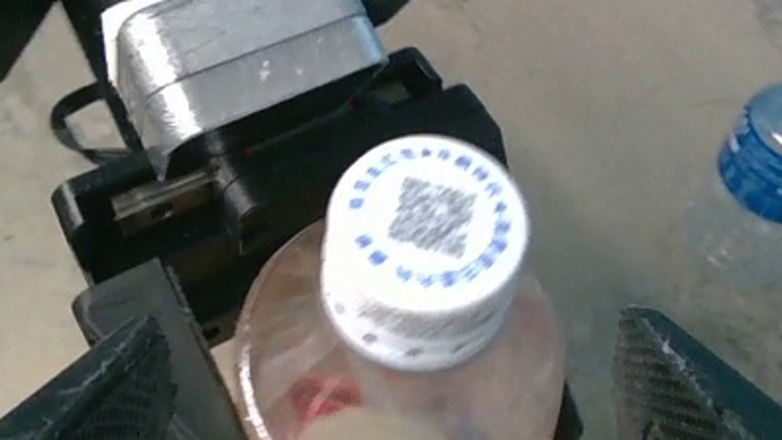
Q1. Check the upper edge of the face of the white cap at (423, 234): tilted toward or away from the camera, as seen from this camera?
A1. away

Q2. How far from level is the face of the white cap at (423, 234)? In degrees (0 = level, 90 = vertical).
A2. 8°

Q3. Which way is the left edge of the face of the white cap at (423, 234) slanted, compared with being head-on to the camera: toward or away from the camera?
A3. toward

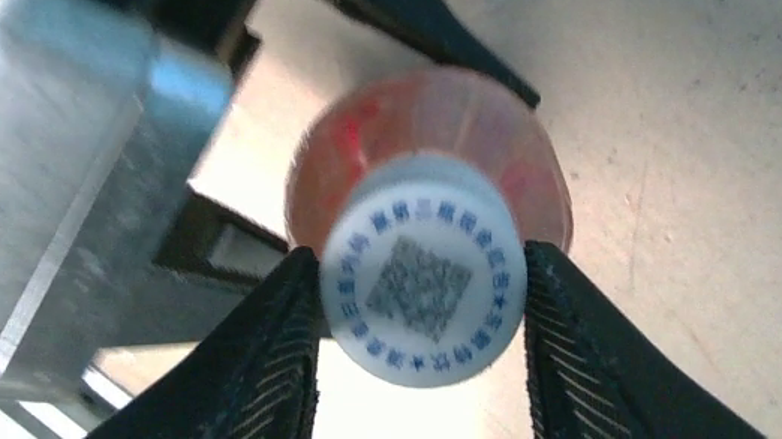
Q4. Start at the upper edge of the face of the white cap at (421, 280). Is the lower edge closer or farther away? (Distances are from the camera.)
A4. farther away

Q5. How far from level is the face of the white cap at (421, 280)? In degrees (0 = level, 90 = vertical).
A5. 6°

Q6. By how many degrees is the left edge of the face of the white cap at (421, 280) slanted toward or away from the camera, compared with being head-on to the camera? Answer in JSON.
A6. {"direction": "away", "degrees": 1}

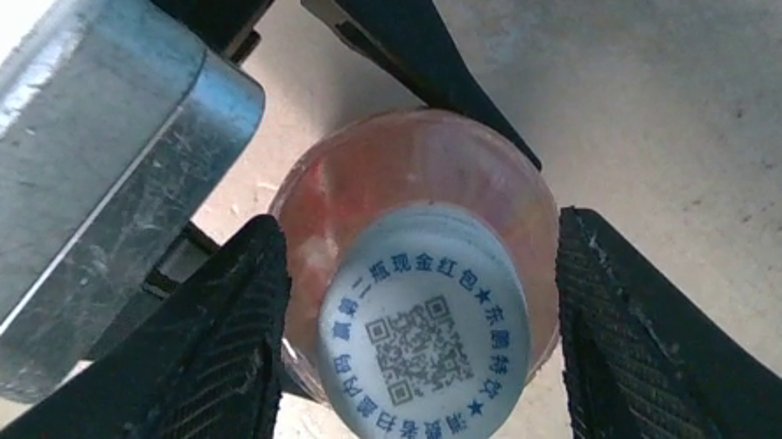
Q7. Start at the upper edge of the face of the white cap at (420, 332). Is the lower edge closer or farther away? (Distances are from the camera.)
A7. farther away

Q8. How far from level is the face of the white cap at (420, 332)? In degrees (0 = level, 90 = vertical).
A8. 5°

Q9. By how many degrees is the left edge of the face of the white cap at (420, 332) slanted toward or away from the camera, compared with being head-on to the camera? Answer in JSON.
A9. {"direction": "toward", "degrees": 3}

